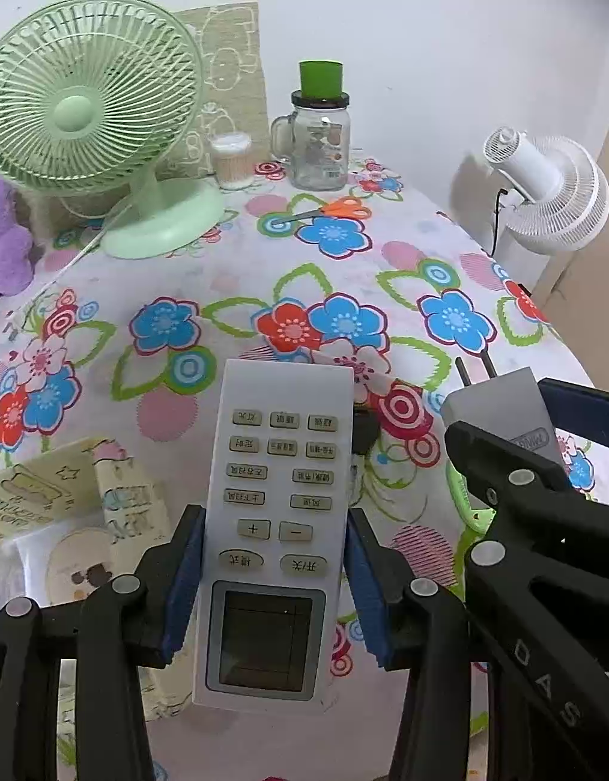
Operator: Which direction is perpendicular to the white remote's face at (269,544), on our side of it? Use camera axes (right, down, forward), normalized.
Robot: x=0.02, y=-0.34, z=-0.94
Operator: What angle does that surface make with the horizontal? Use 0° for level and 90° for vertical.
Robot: 10 degrees
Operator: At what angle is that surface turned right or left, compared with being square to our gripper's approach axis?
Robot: 6 degrees left
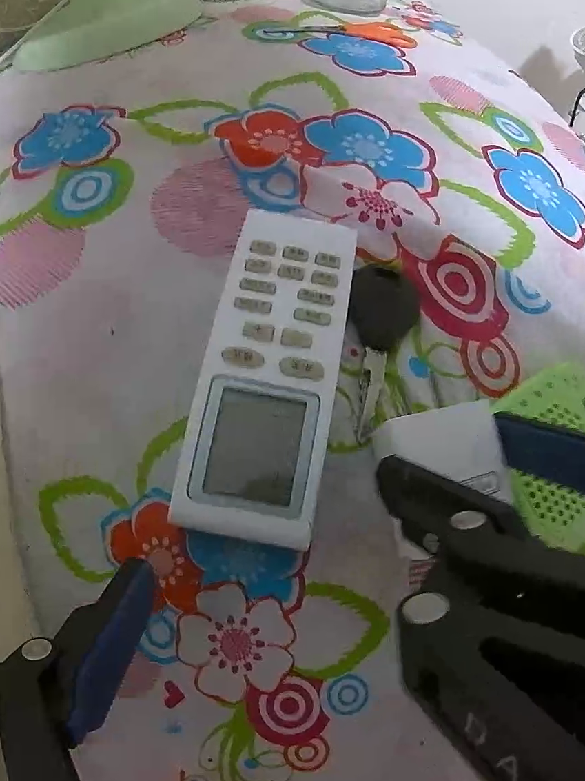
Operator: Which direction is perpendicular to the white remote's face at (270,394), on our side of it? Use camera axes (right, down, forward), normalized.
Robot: x=0.09, y=-0.31, z=-0.95
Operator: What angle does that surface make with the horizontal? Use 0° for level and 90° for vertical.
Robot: 1 degree
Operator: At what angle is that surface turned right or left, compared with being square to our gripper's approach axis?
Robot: 4 degrees right
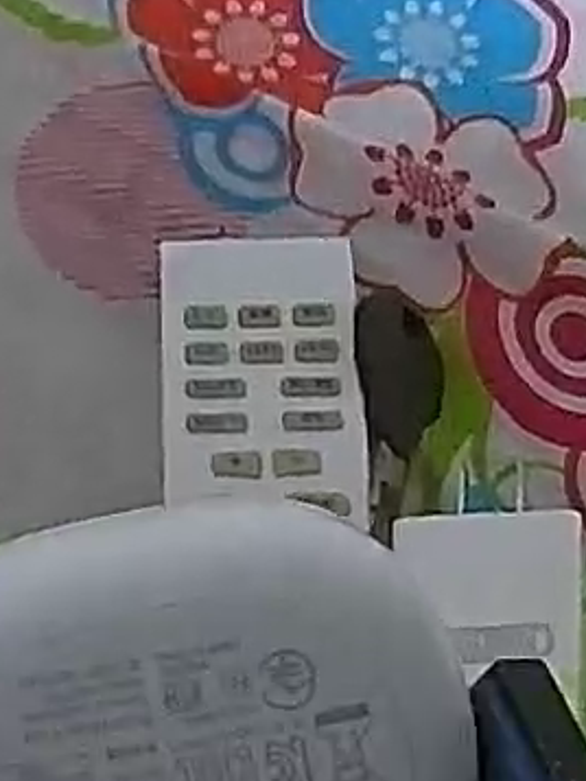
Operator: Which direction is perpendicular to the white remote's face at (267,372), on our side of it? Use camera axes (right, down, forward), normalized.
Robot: x=0.05, y=-0.40, z=-0.91
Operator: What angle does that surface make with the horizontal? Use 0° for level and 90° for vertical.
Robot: 0 degrees
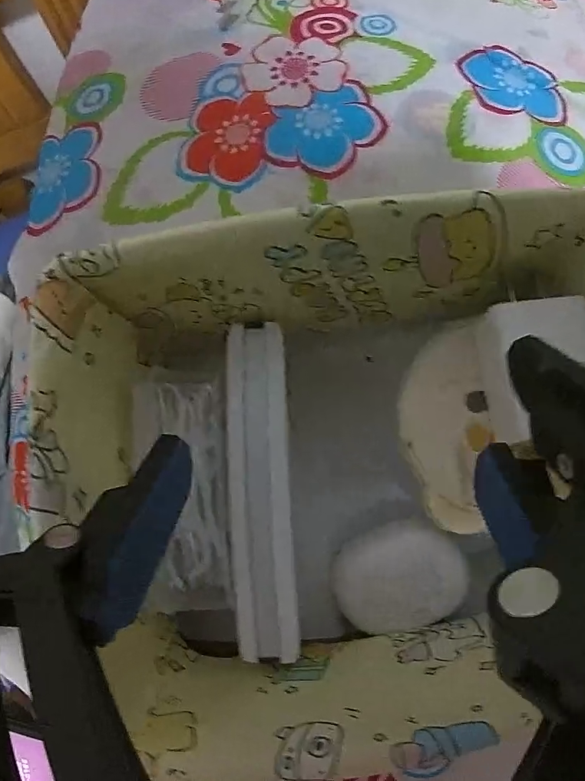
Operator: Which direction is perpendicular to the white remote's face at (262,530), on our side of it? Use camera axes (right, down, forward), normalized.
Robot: x=-0.06, y=-0.19, z=-0.98
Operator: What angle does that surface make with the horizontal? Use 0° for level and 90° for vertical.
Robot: 2 degrees
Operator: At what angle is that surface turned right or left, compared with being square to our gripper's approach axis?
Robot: 0 degrees
